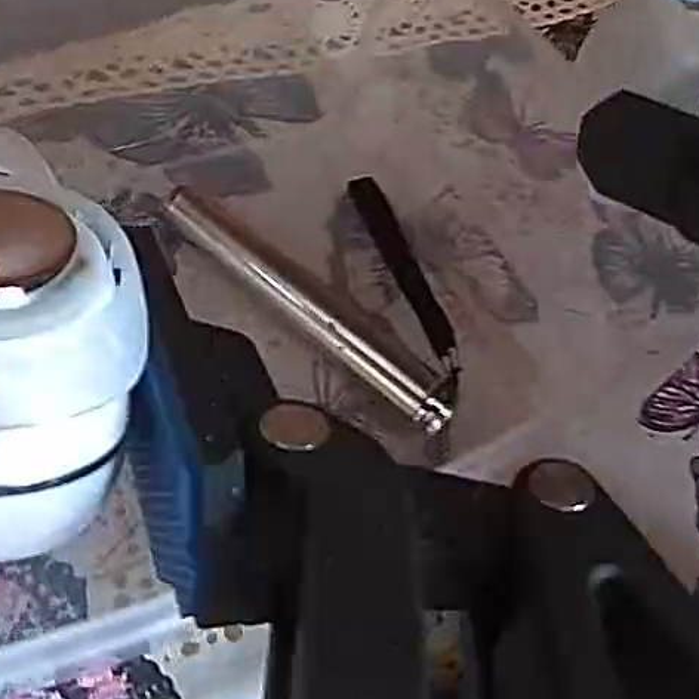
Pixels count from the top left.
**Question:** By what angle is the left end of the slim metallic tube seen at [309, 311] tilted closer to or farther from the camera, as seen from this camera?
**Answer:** 10 degrees farther

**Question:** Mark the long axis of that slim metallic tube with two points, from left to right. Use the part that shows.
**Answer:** [171, 195] and [445, 426]

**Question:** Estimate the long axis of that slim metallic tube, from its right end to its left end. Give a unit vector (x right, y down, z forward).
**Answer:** [-0.76, -0.64, 0.11]

